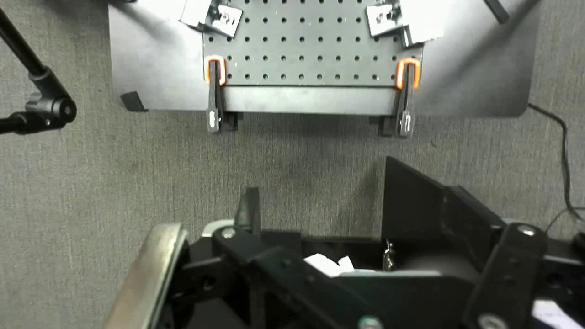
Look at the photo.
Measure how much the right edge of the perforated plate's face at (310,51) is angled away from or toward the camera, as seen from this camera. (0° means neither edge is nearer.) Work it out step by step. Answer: Normal (right, down, forward): [-0.05, 0.16, -0.99]
Result: 0°
